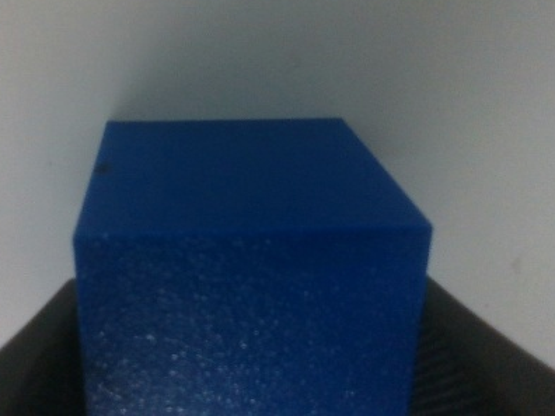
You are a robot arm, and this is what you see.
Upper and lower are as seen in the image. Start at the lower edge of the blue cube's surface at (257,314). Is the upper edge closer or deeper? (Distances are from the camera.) closer
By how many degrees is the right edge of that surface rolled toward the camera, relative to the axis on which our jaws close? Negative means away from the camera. -6
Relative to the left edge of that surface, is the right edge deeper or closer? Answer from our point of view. deeper
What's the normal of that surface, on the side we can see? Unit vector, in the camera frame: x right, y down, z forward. (0.19, 0.35, -0.92)
